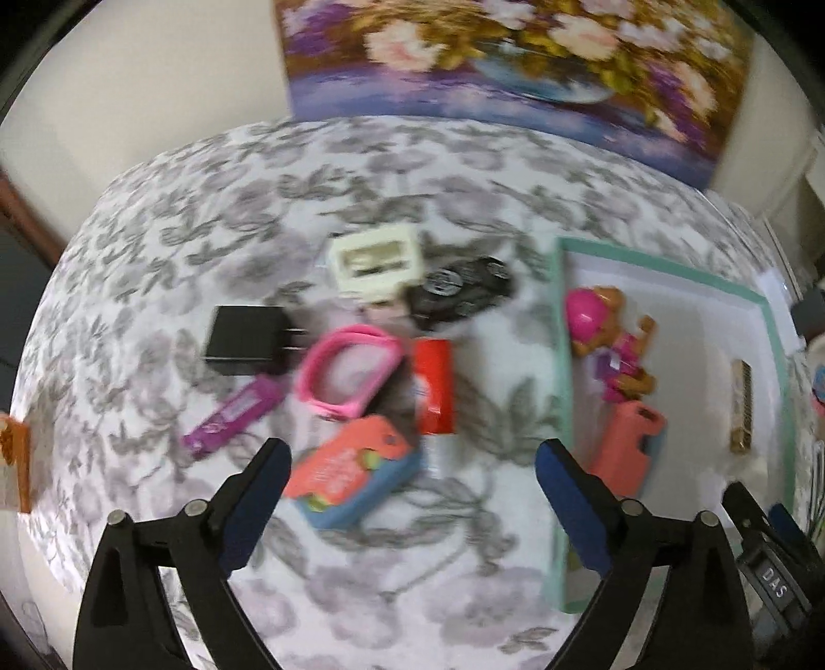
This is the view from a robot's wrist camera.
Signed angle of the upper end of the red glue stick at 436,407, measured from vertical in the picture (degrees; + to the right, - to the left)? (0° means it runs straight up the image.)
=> -5
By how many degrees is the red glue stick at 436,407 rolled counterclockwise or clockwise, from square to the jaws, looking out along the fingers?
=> CCW by 6 degrees.
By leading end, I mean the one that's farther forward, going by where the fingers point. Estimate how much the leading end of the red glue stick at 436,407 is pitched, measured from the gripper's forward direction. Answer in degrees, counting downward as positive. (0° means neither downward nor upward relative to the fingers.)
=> -64
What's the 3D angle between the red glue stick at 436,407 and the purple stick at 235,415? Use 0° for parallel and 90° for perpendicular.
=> 57 degrees.
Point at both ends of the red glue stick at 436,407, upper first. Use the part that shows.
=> 429,337 and 442,477
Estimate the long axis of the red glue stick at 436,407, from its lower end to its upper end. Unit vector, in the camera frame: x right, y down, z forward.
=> x=-0.08, y=-0.97, z=0.25
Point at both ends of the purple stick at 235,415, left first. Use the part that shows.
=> 189,454 and 282,378
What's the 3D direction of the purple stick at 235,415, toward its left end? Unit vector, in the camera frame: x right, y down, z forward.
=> x=-0.79, y=0.57, z=-0.21
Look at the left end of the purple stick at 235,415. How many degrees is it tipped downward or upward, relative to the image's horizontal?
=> Down by 39 degrees.
